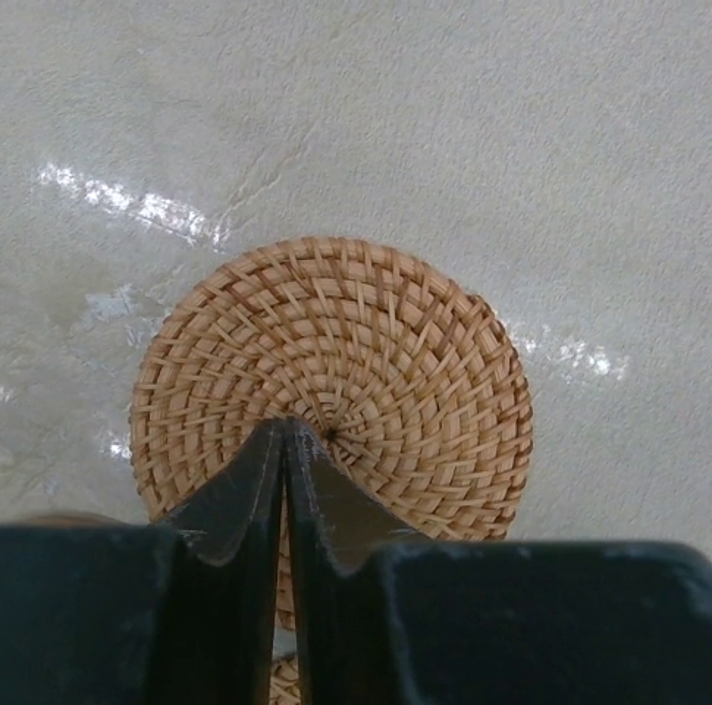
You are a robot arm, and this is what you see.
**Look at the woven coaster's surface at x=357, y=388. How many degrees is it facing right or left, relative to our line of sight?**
right by 3 degrees

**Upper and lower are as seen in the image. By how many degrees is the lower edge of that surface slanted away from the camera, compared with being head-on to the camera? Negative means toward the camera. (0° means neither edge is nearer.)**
8

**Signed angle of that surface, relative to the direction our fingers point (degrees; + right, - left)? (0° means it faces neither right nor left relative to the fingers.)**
-5

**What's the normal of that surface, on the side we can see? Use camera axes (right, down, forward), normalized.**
x=0.05, y=0.07, z=-1.00

